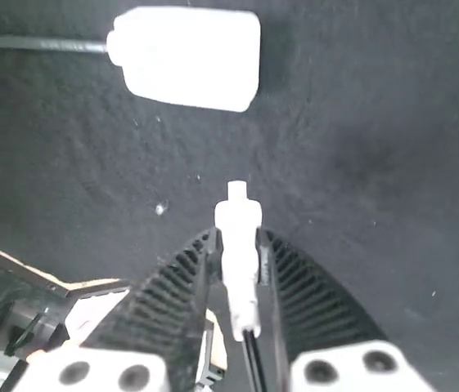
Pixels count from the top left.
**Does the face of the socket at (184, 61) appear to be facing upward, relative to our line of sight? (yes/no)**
No.

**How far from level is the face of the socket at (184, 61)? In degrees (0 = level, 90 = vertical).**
2 deg.

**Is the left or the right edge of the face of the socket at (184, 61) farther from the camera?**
The left edge.

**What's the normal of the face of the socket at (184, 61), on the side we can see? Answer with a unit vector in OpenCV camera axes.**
[-0.17, 0.59, -0.79]

